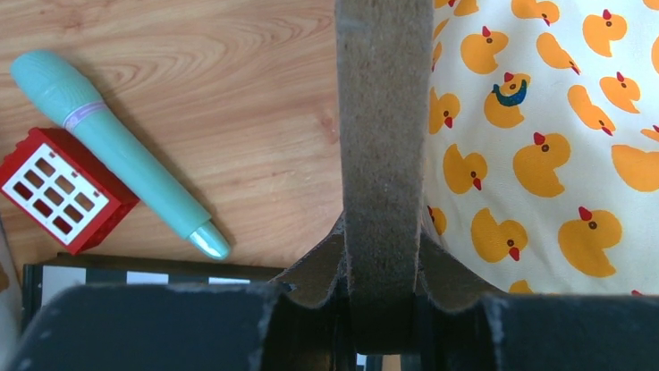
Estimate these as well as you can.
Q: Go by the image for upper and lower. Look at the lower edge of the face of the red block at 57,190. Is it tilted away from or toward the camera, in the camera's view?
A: away
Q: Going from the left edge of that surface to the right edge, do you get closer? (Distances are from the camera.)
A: yes
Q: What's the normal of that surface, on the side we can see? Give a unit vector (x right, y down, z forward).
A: x=-0.12, y=0.12, z=-0.99
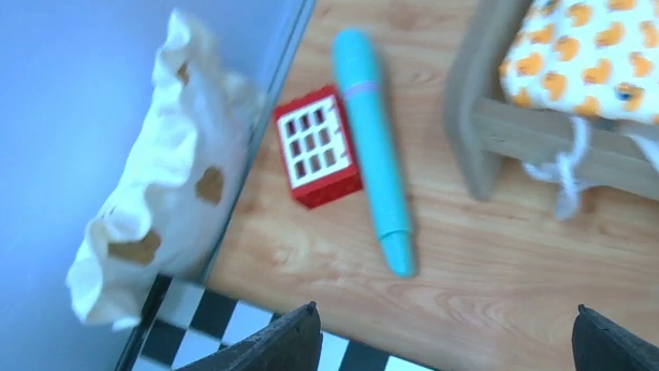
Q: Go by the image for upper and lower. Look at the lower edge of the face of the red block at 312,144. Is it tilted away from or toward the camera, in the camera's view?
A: toward
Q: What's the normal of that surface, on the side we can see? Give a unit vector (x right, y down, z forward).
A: x=-0.40, y=-0.38, z=-0.83
